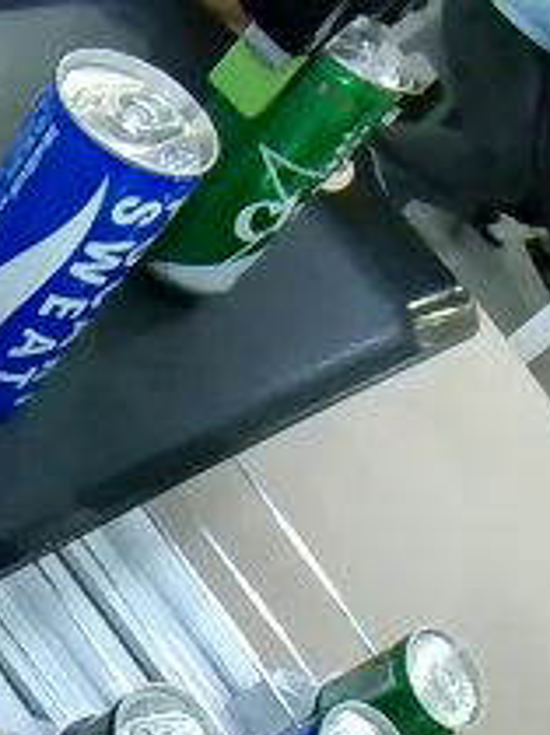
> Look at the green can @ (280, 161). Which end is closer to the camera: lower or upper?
Upper
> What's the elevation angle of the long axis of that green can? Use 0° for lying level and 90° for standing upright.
76°
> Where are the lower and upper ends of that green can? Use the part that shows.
(169, 289) and (391, 36)
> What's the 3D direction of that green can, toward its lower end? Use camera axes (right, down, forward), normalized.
(-0.47, 0.42, 0.78)
